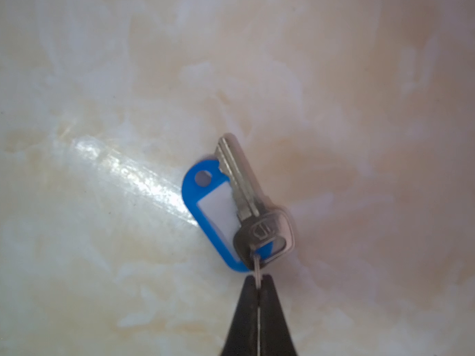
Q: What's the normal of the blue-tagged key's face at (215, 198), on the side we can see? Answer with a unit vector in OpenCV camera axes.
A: (-0.14, 0.25, -0.96)
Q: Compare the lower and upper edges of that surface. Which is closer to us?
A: upper
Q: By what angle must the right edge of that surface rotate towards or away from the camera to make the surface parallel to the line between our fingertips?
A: turn it away from the camera by 4 degrees
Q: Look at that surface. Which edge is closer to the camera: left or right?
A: right
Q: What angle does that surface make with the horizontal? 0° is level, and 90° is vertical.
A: 6 degrees
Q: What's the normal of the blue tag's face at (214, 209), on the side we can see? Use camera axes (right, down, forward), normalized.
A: (-0.06, 0.27, -0.96)
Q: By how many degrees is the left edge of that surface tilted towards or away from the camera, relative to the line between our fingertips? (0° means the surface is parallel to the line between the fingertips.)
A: 0 degrees
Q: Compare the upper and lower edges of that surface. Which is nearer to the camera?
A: upper
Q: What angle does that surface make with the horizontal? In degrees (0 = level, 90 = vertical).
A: 4 degrees
